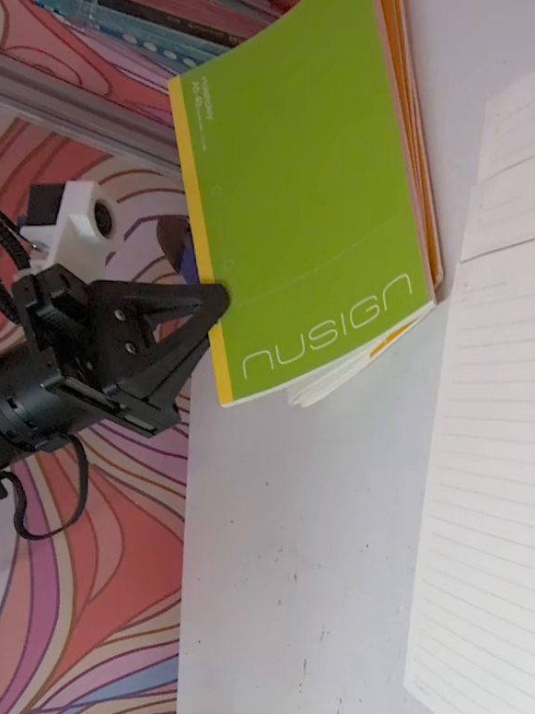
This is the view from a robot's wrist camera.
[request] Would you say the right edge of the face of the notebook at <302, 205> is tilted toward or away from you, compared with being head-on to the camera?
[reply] toward
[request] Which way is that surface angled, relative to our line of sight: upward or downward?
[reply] up
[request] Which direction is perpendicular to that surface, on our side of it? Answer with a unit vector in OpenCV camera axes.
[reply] [-0.61, -0.31, -0.73]
